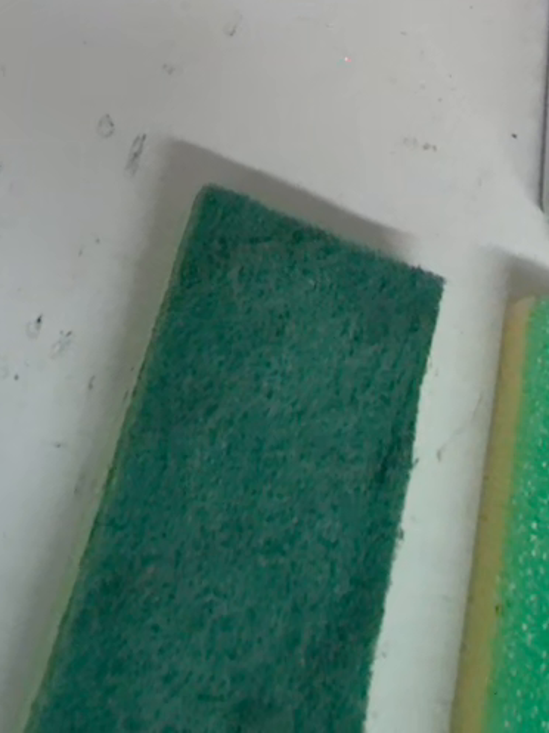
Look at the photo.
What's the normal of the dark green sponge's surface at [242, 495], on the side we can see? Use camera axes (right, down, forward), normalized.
(0.31, -0.11, -0.95)

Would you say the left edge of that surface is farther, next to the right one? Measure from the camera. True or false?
False.

